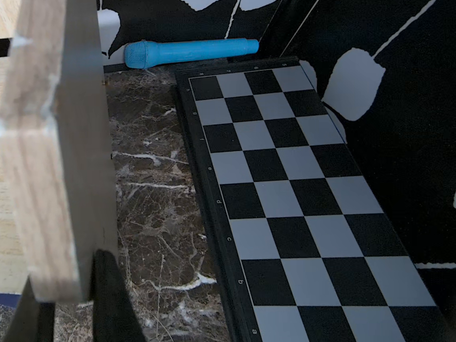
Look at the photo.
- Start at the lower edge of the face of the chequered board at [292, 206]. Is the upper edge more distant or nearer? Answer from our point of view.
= More distant
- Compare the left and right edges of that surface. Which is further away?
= The right edge
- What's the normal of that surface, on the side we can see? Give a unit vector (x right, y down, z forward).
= x=0.29, y=-0.36, z=-0.89
